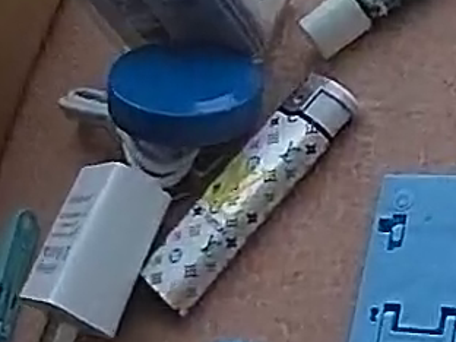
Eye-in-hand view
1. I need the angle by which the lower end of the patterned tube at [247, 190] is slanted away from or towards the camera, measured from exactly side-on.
Towards by 3°.
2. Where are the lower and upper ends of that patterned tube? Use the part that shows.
[158, 300] and [340, 83]
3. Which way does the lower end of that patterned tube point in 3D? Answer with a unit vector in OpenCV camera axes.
x=-0.66, y=0.75, z=-0.06
